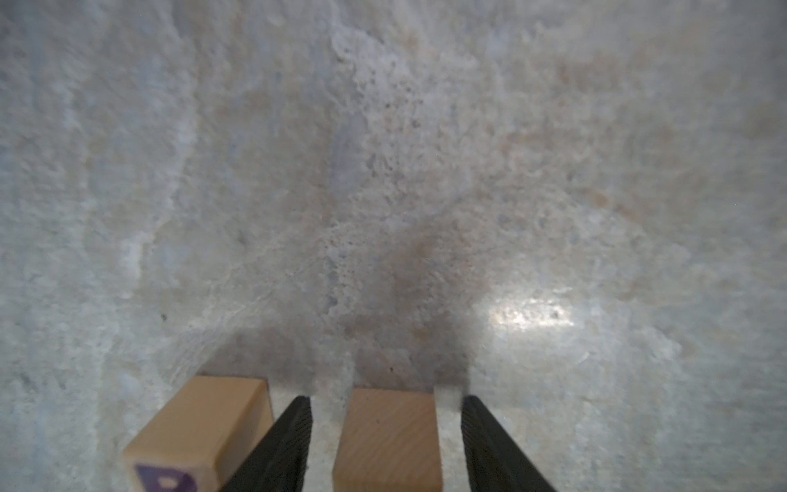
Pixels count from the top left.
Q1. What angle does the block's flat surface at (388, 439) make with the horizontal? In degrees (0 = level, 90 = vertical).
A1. 90 degrees

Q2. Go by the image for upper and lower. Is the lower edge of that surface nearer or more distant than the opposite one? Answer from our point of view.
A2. nearer

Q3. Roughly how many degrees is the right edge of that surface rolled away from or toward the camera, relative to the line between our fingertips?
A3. away by 1 degree

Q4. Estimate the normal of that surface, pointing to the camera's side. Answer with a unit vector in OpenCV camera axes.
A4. [0.02, -0.95, -0.31]

